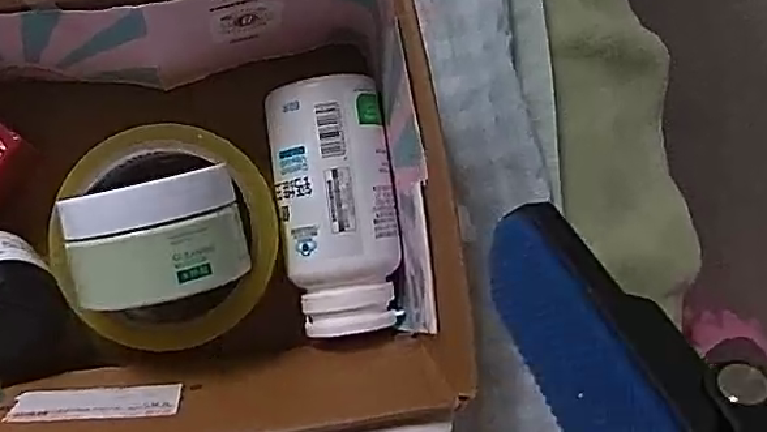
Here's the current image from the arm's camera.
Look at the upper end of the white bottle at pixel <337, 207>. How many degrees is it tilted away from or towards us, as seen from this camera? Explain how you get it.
Ends: upper <321, 76>; lower <350, 338>
Axis, lower to upper (right, down, forward): (-0.13, -0.99, -0.03)
Result: 1 deg towards us

